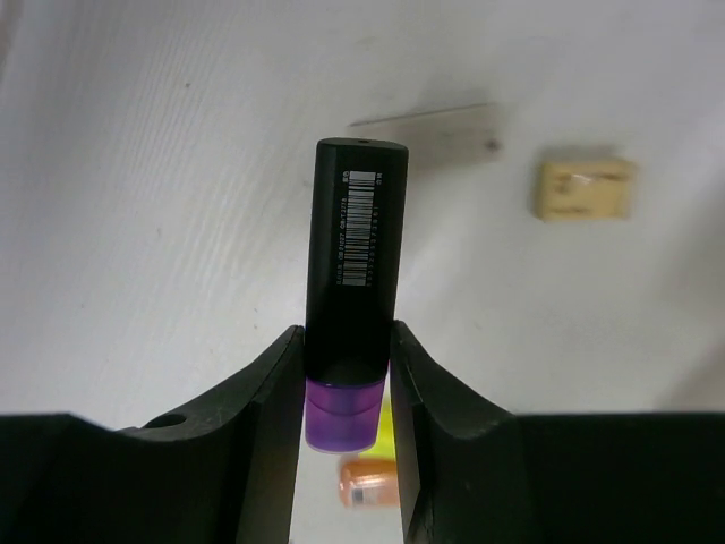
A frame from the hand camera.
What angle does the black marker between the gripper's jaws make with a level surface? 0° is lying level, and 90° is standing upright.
4 deg
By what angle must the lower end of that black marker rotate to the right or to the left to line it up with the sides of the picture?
turn it 2 deg right
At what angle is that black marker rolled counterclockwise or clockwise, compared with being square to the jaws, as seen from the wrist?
4 deg CW
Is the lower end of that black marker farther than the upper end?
yes
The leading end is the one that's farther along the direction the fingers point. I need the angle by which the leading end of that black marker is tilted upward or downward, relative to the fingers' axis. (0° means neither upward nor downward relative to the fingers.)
60 deg up
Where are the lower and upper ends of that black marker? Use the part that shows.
x=345, y=452 and x=359, y=139
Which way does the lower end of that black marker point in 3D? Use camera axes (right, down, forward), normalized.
[-0.05, 0.94, 0.34]
